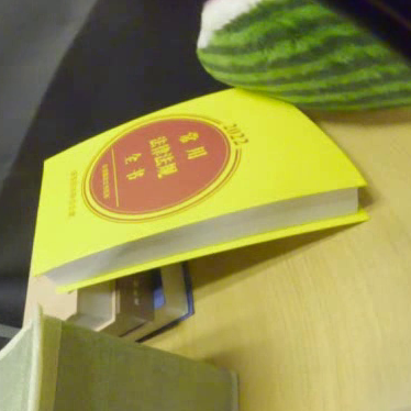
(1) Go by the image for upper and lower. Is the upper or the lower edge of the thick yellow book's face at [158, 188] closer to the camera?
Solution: lower
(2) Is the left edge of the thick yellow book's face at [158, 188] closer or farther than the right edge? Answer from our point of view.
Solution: farther
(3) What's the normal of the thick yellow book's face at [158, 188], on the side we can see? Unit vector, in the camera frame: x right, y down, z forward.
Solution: [-0.27, -0.64, -0.72]
